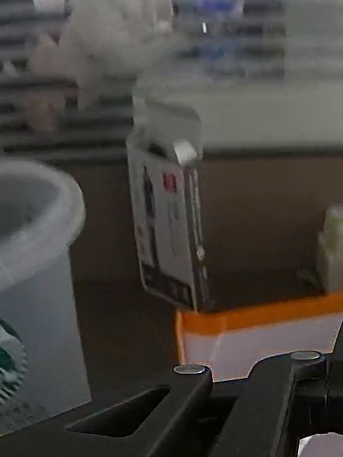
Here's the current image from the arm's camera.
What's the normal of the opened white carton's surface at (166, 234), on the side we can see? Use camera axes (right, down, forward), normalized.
[-0.71, 0.40, -0.59]
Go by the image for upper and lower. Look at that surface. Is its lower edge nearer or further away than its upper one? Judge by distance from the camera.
further away
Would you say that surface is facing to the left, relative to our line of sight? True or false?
true
